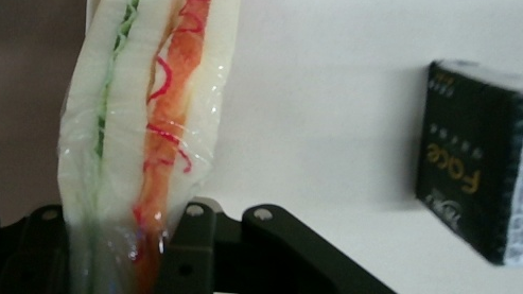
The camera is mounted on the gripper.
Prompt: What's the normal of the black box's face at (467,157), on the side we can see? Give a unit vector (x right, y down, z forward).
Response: x=-0.96, y=0.00, z=-0.27

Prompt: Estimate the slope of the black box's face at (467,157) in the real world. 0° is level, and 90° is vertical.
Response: 88 degrees

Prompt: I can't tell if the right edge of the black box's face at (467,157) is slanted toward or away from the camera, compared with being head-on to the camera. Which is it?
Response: toward the camera

